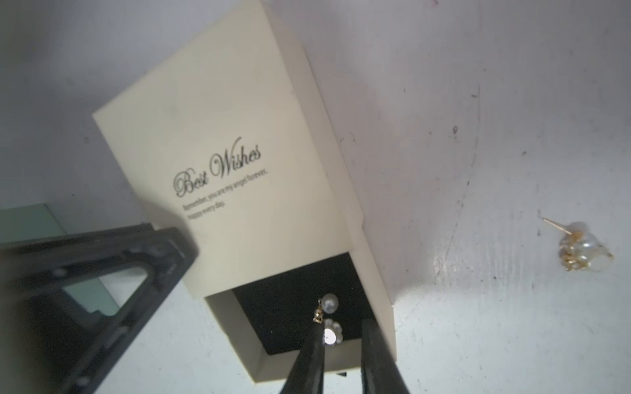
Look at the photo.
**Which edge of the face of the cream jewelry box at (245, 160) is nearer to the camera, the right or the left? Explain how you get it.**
Normal (right, down, forward): (-0.21, 0.23, -0.95)
Result: the right edge

